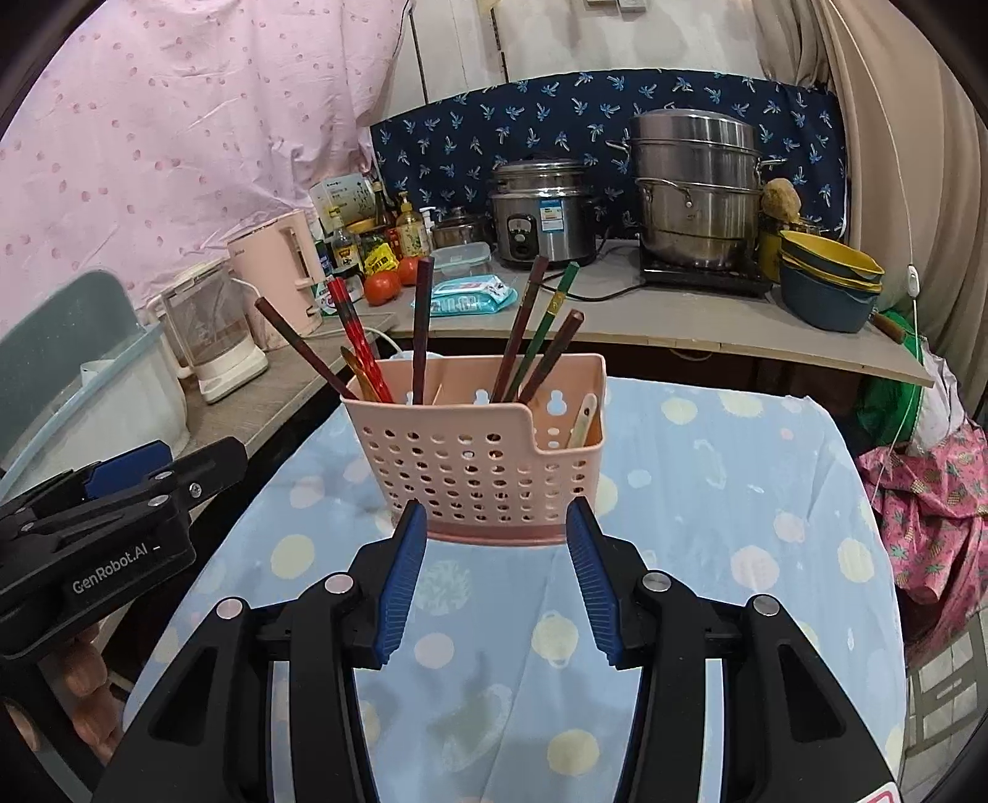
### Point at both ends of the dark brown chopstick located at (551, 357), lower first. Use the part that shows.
(521, 403) and (579, 311)

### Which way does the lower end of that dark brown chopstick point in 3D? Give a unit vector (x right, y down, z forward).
(-0.32, 0.59, 0.75)

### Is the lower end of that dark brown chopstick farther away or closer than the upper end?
farther away

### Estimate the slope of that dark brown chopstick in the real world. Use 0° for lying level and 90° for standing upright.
60 degrees

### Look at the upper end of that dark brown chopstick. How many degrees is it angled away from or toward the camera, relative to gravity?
13 degrees toward

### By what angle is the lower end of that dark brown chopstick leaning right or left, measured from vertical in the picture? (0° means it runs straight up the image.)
32 degrees left

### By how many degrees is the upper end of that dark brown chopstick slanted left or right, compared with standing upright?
27 degrees right

